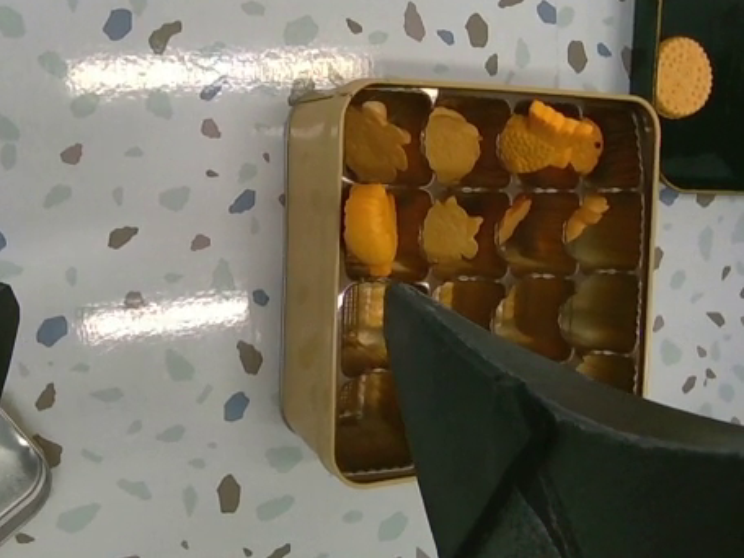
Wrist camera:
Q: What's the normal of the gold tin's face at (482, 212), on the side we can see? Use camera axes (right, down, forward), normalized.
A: (0.46, 0.20, -0.86)
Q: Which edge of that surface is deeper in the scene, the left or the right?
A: right
